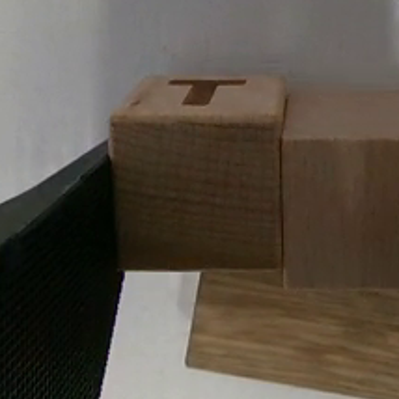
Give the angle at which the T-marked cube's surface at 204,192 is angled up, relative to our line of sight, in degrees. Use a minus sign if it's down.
-22

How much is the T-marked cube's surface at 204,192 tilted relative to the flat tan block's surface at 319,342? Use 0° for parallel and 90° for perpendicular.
3 degrees

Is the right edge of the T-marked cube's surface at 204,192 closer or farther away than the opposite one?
Closer

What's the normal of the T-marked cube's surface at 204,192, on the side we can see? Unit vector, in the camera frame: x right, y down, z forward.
(-0.18, 0.38, -0.91)

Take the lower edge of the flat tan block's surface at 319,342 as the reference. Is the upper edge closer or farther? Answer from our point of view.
Closer

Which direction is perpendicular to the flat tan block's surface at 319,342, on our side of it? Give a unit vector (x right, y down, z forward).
(-0.15, 0.41, -0.90)

